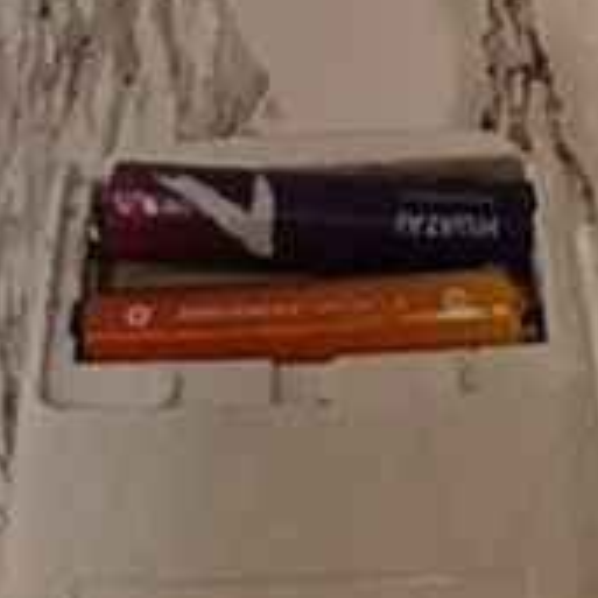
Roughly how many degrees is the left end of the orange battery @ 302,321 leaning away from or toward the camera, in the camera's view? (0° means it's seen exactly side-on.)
away from the camera by 5°
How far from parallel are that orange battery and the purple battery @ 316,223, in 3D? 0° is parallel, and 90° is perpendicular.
7°
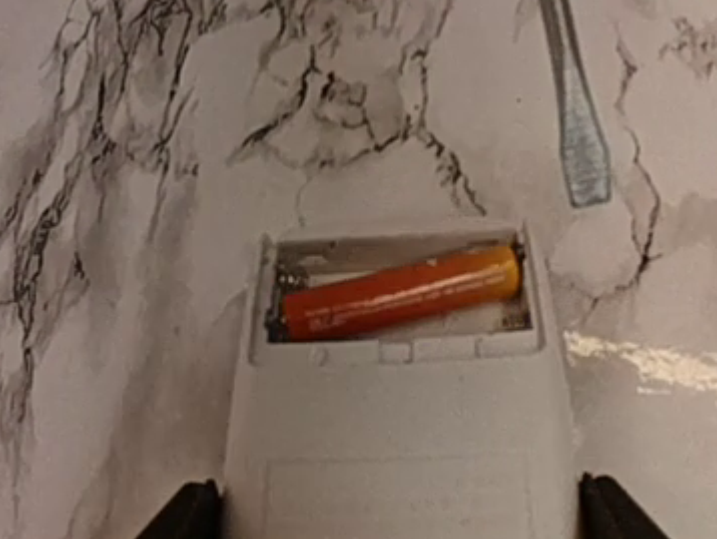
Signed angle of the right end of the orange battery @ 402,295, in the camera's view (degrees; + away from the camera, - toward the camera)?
7
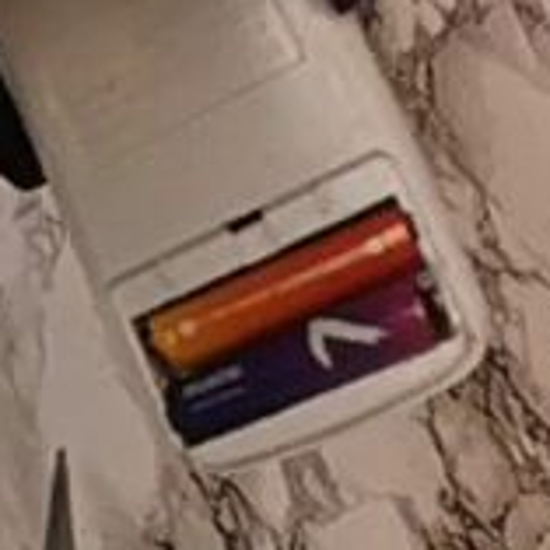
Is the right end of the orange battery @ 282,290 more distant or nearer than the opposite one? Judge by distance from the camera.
nearer
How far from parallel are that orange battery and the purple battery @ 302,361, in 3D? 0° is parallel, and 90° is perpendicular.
1°
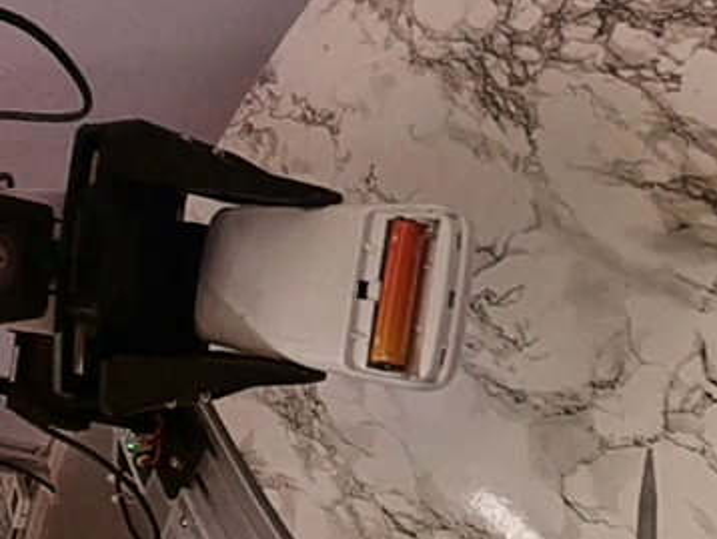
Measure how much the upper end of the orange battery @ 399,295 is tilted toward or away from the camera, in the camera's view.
away from the camera by 3°
